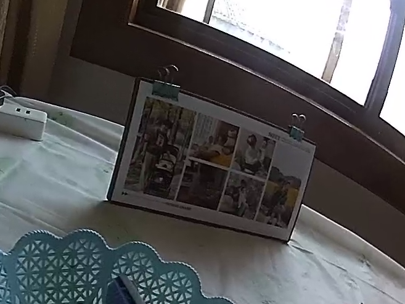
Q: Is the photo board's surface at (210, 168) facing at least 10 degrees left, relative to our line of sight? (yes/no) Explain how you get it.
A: Normal (right, down, forward): (0.46, 0.14, -0.88)
Result: No
